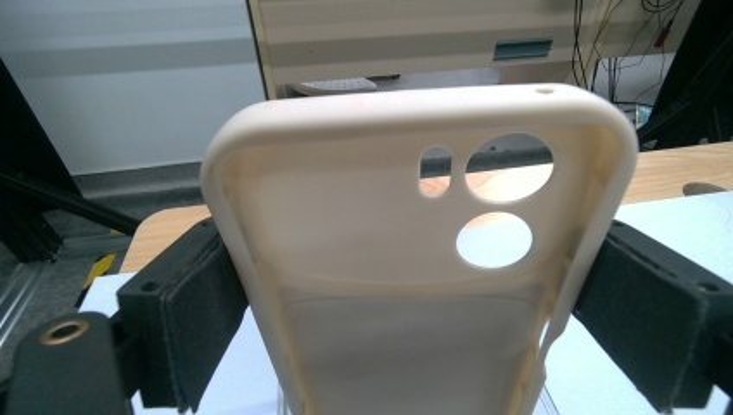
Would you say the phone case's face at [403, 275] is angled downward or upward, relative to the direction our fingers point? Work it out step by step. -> Normal (right, down, forward): [0.01, 0.52, -0.86]
Fingers: [0.00, -0.30, 0.95]
Result: downward
